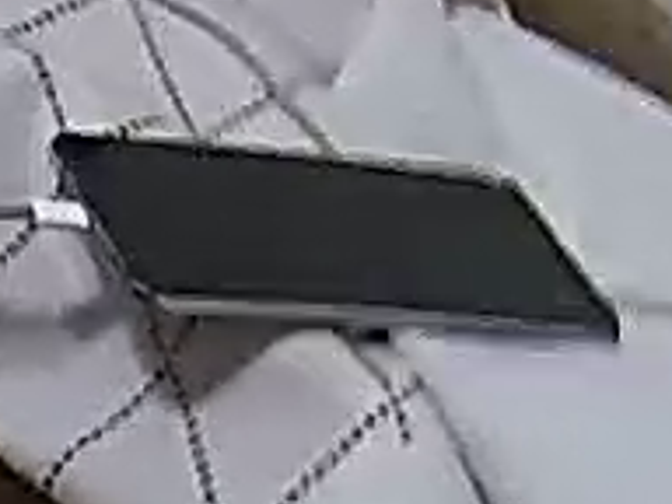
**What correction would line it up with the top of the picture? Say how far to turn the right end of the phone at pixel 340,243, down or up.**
Turn it 6 degrees up

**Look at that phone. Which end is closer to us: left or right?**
Left

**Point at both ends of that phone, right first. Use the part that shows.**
620,280 and 56,218

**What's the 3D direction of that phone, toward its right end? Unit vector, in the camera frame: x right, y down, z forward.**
x=0.90, y=0.05, z=0.44

